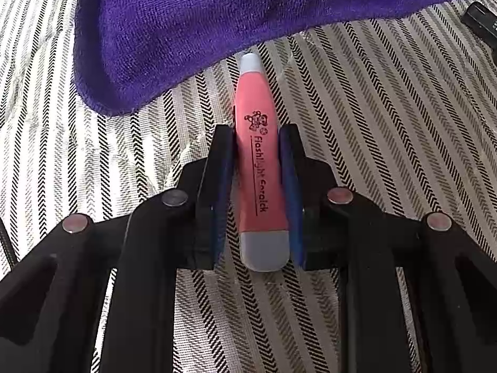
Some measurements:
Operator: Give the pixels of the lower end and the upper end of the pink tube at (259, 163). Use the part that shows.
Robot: (267, 271) and (252, 52)
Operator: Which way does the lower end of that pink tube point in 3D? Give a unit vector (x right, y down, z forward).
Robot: x=0.05, y=0.98, z=-0.17
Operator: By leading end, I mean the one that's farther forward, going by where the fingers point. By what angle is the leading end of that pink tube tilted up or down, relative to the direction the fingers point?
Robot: 41° up
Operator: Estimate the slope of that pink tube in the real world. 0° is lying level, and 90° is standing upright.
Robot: 4°
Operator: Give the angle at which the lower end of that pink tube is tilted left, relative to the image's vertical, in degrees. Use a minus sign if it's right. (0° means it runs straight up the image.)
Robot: -4
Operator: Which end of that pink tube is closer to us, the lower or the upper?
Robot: lower
